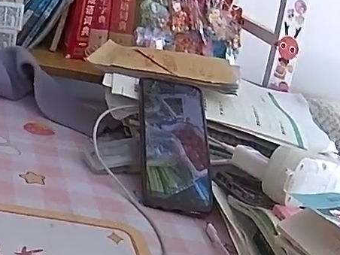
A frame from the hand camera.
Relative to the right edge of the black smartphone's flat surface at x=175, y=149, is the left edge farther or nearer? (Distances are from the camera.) nearer
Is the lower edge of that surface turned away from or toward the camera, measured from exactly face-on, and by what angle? toward by 36°
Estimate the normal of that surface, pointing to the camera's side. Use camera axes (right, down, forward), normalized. [0.27, -0.59, -0.76]
